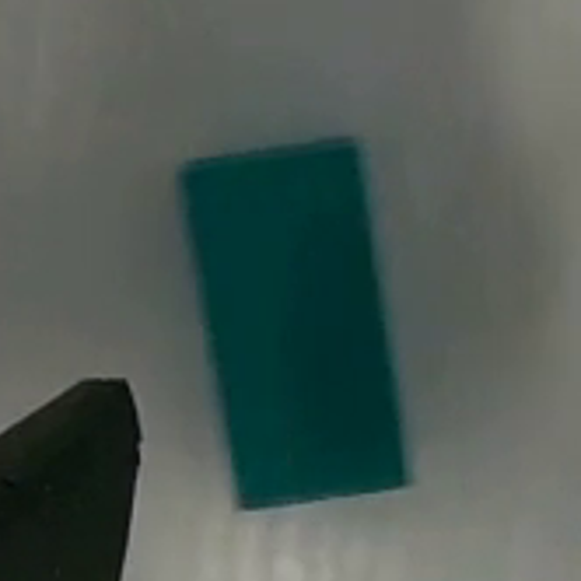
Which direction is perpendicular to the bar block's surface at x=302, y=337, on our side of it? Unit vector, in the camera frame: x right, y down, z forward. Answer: [-0.07, 0.09, -0.99]
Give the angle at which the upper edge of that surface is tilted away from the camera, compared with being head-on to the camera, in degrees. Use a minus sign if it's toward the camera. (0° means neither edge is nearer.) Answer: -7
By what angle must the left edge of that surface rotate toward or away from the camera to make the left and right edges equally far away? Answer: Turn it 4° toward the camera.
